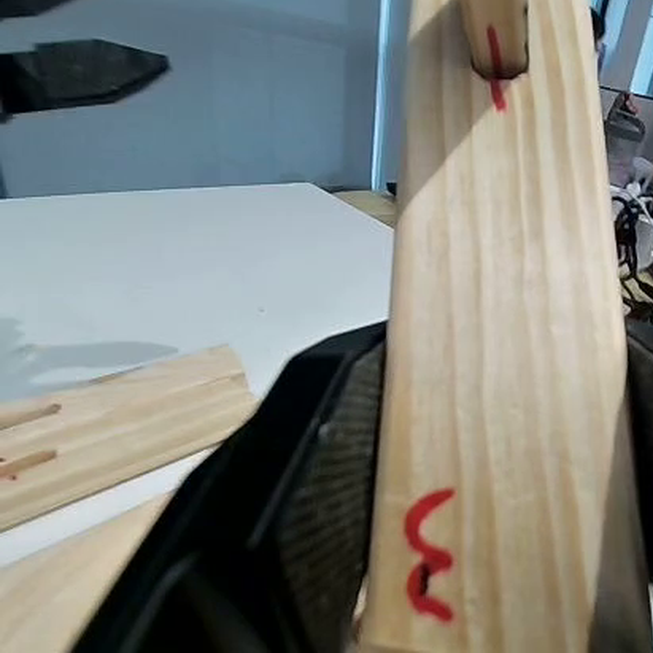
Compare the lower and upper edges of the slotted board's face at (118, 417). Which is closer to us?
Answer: lower
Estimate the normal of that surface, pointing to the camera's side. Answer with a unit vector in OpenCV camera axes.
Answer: [0.04, -0.83, -0.56]
